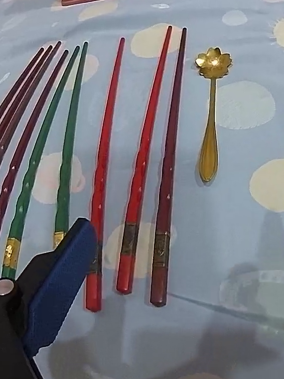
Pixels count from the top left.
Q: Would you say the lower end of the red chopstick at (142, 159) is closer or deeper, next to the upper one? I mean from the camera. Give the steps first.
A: Ends: lower (123, 293); upper (170, 25)
Axis, upper to lower (right, down, forward): x=-0.14, y=0.87, z=-0.48
Result: closer
